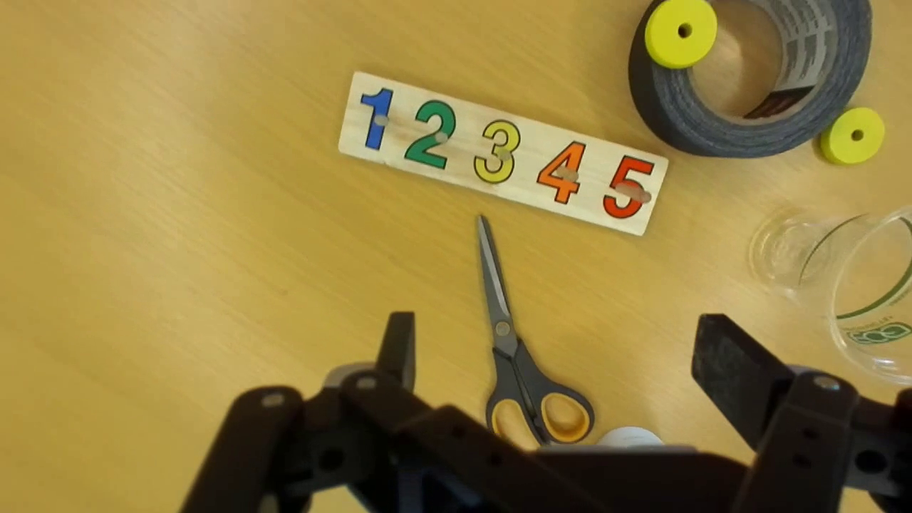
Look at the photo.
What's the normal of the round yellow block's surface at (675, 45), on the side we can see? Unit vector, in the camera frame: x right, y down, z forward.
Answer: (-0.07, 0.20, -0.98)
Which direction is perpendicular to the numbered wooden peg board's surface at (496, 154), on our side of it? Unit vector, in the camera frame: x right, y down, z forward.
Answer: (-0.07, 0.19, -0.98)
